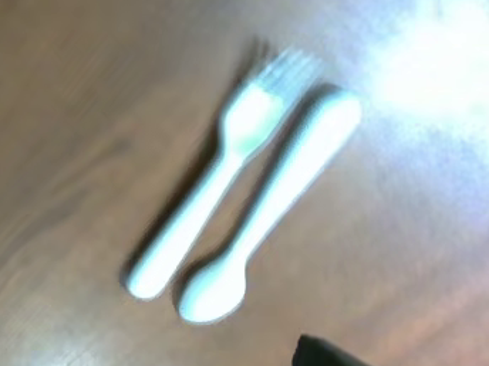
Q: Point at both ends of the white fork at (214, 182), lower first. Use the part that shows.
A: (136, 297) and (300, 51)
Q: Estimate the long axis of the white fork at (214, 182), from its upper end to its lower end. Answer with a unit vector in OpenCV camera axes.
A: [-0.53, 0.82, 0.23]
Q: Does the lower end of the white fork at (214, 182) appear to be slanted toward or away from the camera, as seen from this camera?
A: away
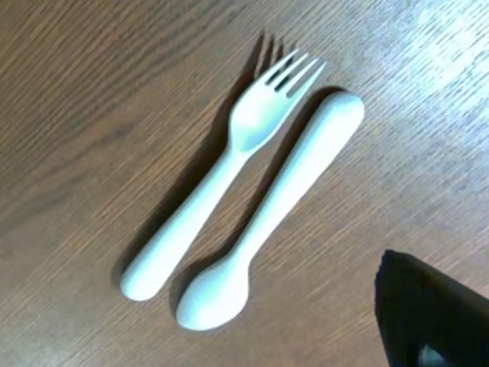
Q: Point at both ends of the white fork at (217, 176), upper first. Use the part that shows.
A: (303, 52) and (131, 300)
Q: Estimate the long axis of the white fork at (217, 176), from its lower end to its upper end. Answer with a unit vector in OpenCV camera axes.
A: [0.55, -0.78, -0.29]
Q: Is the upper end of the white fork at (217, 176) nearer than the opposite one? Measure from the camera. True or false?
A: true
